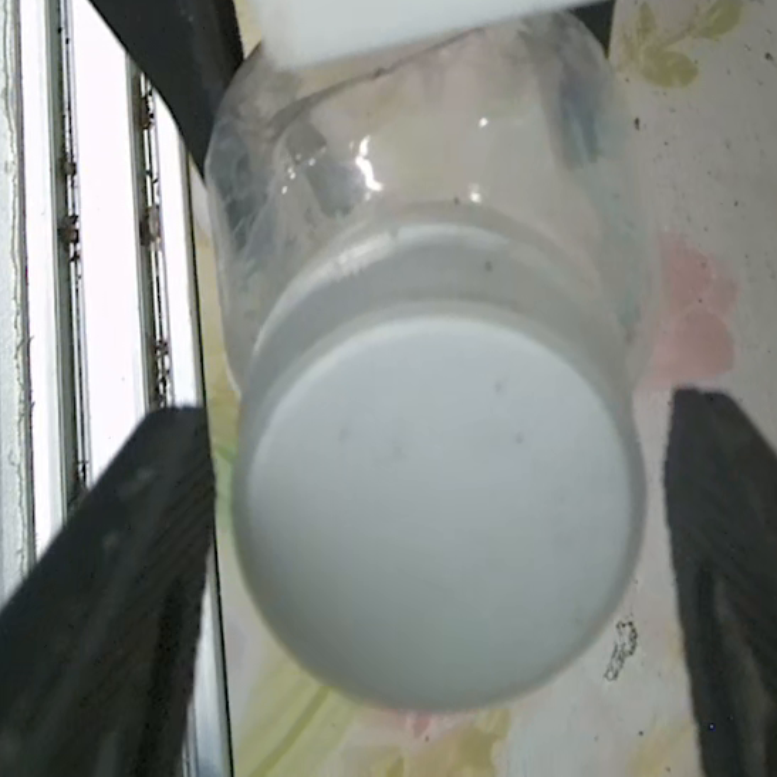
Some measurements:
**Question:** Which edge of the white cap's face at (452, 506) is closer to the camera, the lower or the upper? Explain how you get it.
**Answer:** Normal (right, down, forward): x=-0.02, y=0.51, z=-0.86
Result: Upper.

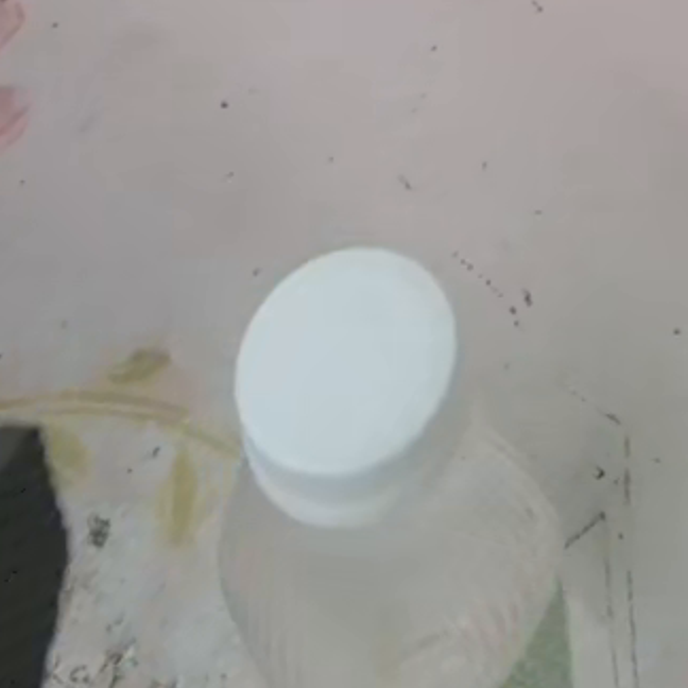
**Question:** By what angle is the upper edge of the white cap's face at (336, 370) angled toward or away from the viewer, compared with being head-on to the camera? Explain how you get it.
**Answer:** Normal (right, down, forward): x=-0.19, y=-0.48, z=-0.86
Result: Away by 29 deg.

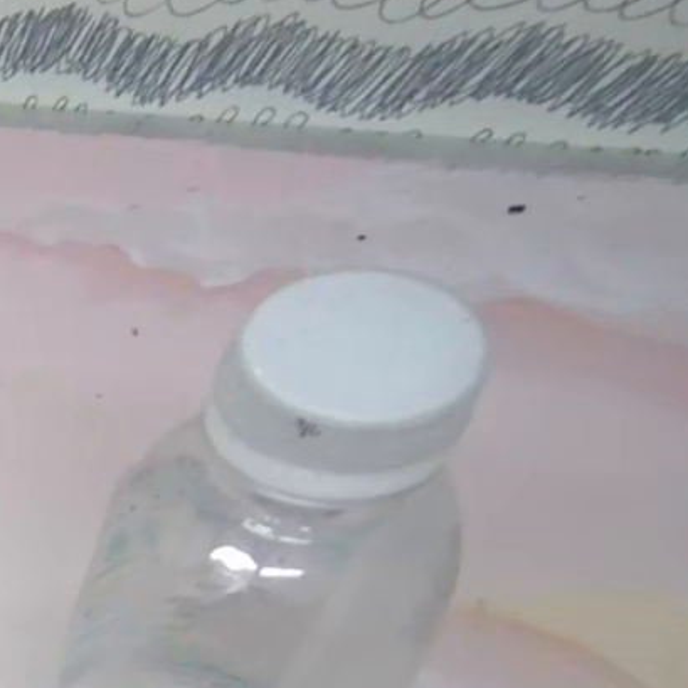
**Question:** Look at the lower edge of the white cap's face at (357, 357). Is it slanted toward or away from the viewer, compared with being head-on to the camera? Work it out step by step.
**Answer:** Normal (right, down, forward): x=0.24, y=-0.73, z=-0.64
Result: Toward.

